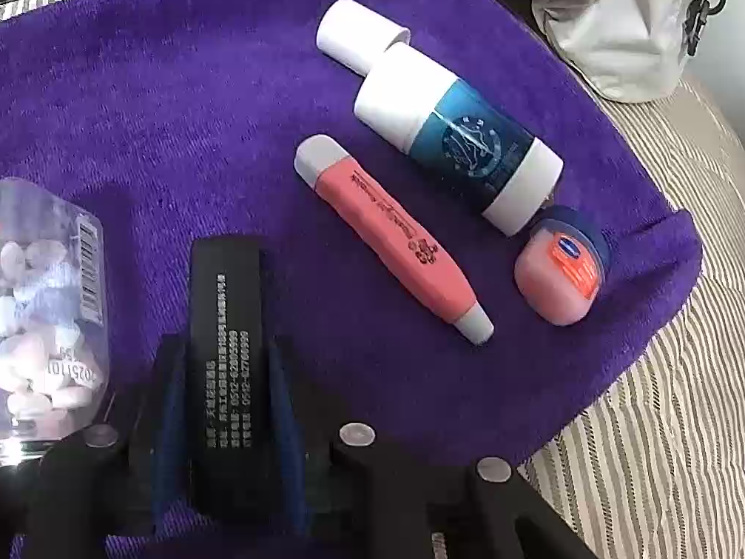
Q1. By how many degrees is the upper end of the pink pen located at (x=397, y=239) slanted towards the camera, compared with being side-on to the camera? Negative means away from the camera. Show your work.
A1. Ends: upper (x=302, y=142); lower (x=486, y=341)
Axis, lower to upper (right, down, forward): x=-0.67, y=-0.74, z=0.07
Result: -6

